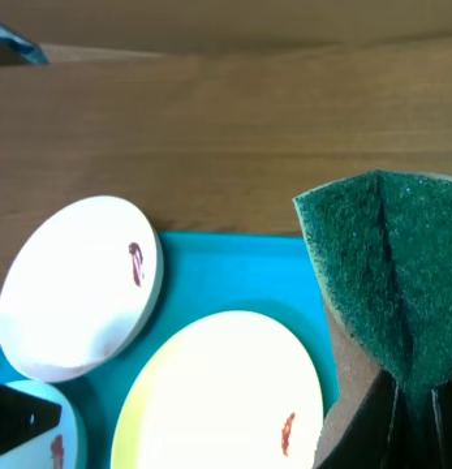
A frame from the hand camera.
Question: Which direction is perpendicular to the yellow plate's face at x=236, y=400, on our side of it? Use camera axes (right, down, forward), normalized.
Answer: (-0.58, -0.40, -0.72)

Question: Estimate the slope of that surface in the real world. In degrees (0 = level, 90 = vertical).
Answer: 2 deg

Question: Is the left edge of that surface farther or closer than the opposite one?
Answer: Farther

